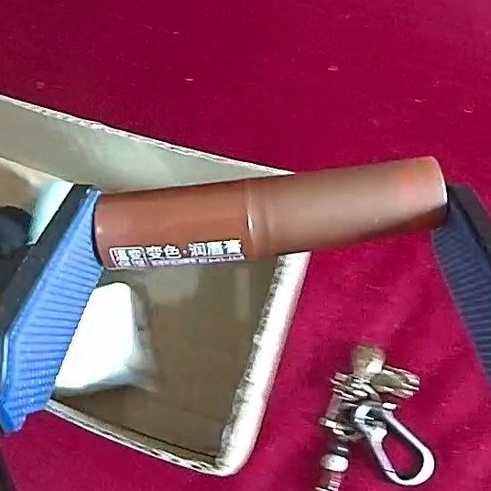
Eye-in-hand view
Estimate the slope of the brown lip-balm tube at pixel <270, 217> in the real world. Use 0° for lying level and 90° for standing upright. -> 2°.
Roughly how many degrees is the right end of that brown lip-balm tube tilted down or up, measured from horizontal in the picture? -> Up by 7°.
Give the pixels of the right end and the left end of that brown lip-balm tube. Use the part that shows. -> <446, 191> and <94, 232>
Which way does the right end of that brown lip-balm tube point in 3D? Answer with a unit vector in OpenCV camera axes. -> [0.99, -0.11, -0.01]
